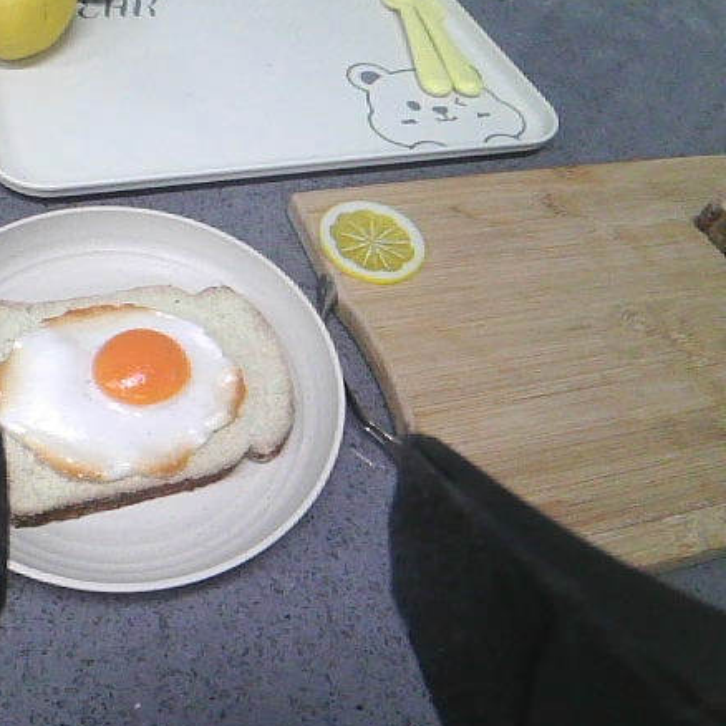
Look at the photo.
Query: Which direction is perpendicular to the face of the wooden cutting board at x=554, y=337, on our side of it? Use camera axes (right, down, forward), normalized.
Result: x=0.30, y=-0.58, z=-0.76
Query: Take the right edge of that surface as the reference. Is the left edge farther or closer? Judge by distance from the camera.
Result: Closer
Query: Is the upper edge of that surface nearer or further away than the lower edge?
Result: Further away
